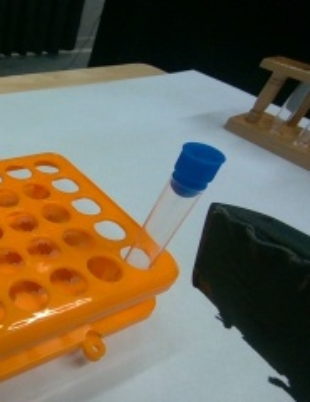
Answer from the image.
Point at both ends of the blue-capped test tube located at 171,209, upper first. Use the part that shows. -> 209,146 and 135,266
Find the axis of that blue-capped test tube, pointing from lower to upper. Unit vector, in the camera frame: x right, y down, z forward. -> x=0.38, y=-0.74, z=-0.56
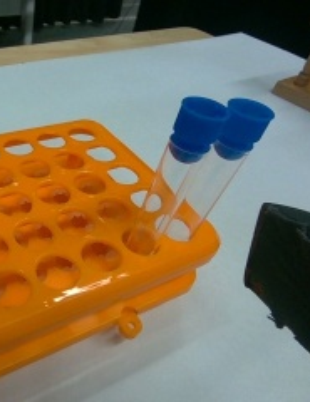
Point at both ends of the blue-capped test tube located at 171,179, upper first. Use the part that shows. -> 209,99 and 136,252
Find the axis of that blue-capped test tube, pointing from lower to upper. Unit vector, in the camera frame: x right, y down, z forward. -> x=0.29, y=-0.67, z=-0.69
